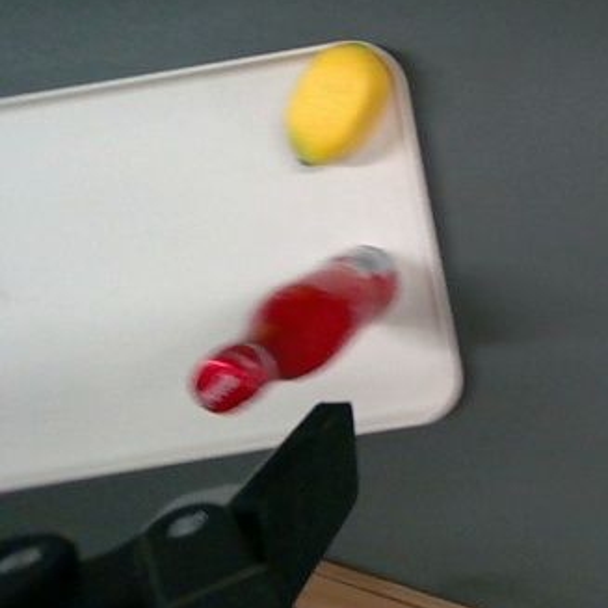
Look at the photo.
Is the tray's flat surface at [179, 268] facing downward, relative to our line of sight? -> Yes.
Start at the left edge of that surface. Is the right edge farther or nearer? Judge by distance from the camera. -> Nearer.
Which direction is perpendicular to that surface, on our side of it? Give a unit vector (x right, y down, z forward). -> [-0.37, 0.24, -0.90]
